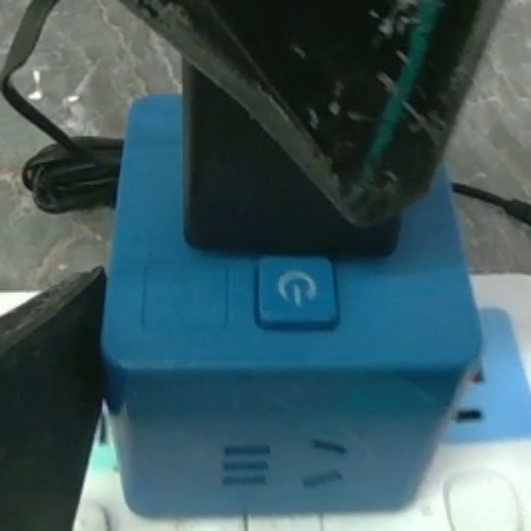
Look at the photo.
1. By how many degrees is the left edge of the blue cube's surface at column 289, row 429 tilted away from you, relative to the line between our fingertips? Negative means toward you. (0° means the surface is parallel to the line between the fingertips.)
-6
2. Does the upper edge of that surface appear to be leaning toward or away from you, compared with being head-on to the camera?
Toward me.
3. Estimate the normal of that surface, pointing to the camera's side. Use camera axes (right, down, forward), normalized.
x=0.04, y=0.79, z=-0.61
